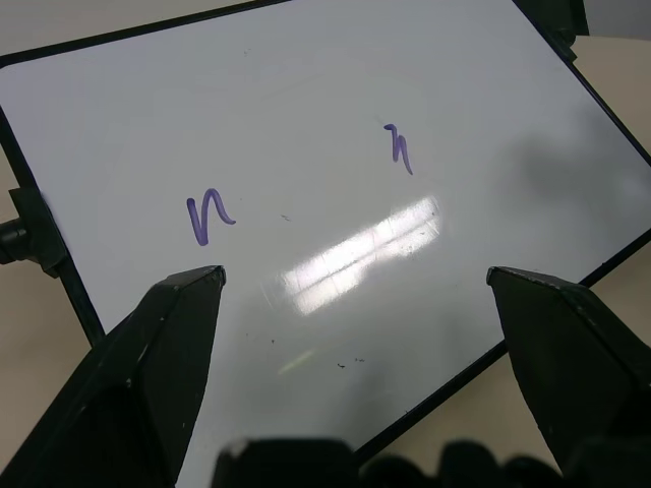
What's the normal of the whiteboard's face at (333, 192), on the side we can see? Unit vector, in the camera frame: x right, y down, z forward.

[0.21, -0.36, -0.91]

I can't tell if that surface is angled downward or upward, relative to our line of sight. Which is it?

up

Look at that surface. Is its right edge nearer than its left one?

no

